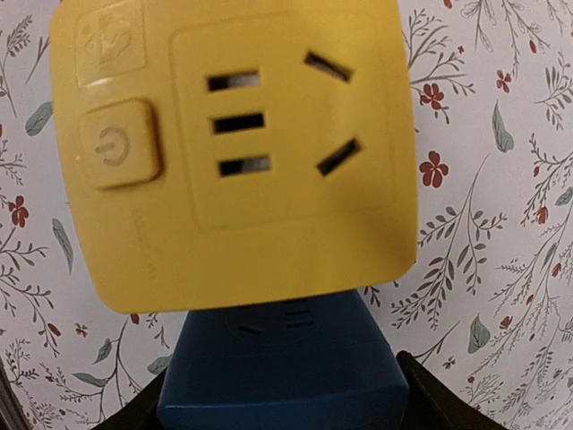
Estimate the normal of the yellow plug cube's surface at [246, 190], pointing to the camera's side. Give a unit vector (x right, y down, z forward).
x=0.10, y=0.27, z=-0.96

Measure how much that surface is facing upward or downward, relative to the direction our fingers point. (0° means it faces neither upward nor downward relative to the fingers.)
up by 9°

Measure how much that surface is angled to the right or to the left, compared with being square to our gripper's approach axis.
right by 6°

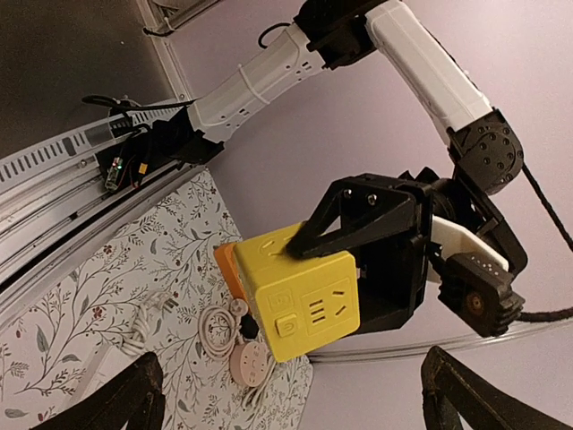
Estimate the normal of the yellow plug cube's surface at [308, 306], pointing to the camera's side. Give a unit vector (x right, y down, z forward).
x=0.36, y=0.27, z=-0.89

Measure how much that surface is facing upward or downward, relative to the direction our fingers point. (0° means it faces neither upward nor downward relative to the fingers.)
up by 7°

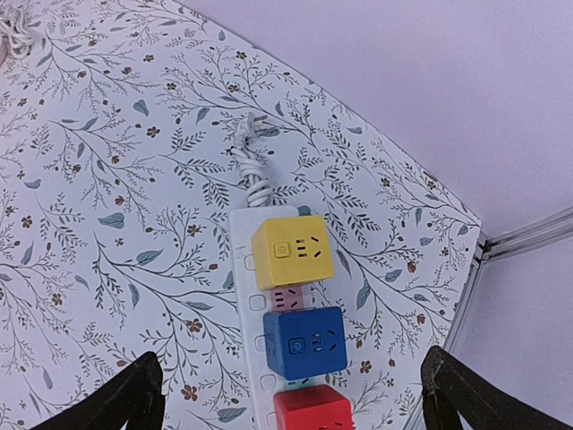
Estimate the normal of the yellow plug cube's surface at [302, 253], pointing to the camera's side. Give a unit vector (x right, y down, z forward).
x=0.29, y=-0.31, z=-0.90

